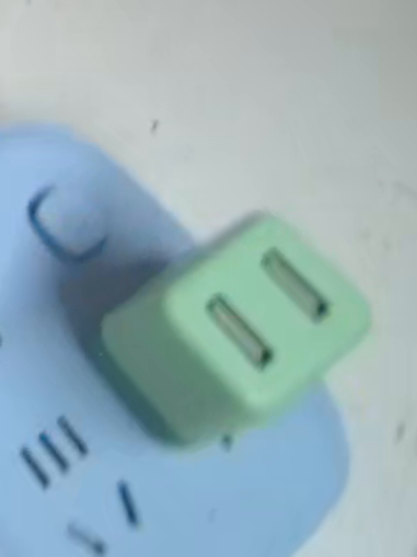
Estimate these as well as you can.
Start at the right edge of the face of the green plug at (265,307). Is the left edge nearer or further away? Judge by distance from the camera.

nearer

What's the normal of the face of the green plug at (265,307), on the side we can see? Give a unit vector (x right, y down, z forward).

[0.41, -0.28, -0.87]

